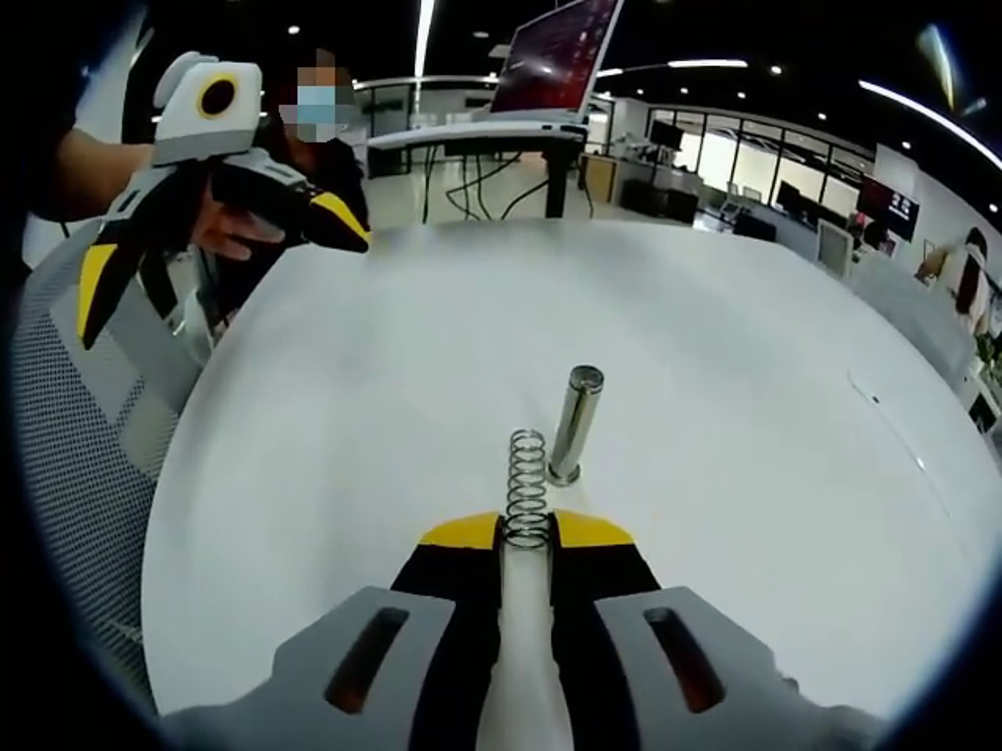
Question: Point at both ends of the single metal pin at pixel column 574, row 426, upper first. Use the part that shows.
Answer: column 590, row 365 and column 557, row 485

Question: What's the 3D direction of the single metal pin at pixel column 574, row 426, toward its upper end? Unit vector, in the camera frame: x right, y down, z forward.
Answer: (0.02, -0.76, -0.65)

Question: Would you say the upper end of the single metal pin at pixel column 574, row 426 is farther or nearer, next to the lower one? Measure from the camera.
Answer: nearer

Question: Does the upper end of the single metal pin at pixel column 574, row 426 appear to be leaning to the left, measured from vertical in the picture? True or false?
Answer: false

